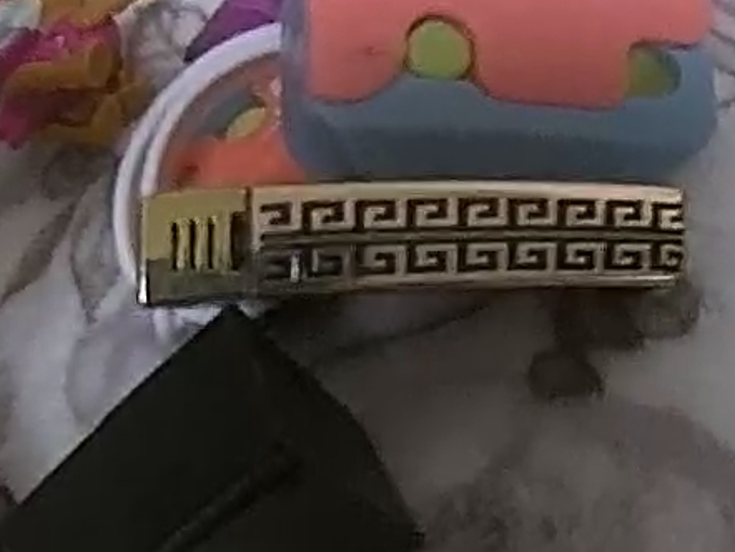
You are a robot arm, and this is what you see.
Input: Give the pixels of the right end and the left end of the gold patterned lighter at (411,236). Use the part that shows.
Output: (685,243) and (139,249)
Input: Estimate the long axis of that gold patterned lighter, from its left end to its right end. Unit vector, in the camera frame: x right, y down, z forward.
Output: x=0.99, y=-0.01, z=0.12
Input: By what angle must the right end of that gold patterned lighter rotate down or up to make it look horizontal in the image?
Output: turn it down by 1 degree
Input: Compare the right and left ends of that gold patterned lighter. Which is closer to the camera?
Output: left
